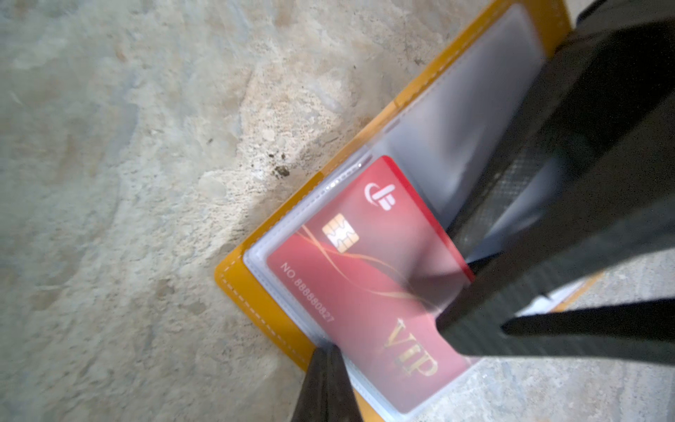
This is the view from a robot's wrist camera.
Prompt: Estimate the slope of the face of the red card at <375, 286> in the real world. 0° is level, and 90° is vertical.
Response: 20 deg

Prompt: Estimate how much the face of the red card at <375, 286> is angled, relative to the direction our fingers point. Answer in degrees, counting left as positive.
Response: 1

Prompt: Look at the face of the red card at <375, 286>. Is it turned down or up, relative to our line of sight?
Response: down

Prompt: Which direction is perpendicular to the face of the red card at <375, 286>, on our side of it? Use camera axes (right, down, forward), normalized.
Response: (0.04, 0.14, -0.99)

